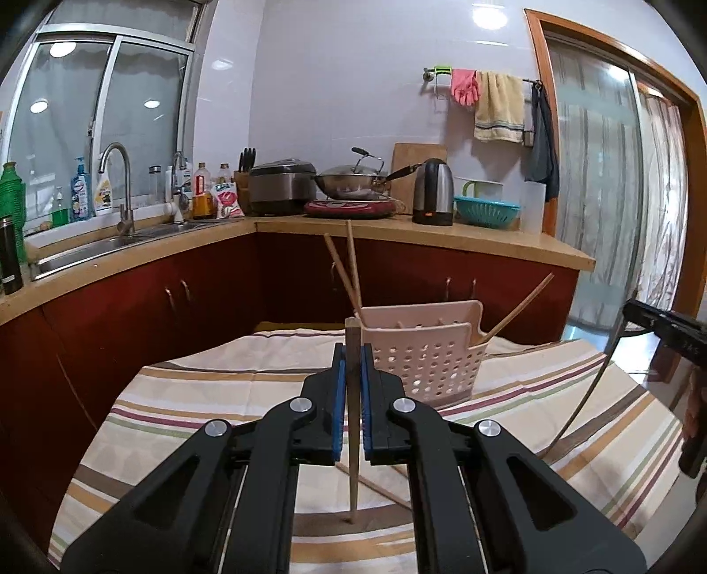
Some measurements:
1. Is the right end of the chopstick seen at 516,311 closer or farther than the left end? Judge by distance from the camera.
Closer.
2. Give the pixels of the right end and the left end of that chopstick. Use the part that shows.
553,274 and 477,346
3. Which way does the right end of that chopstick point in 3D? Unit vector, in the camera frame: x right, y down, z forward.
(0.54, -0.68, -0.50)
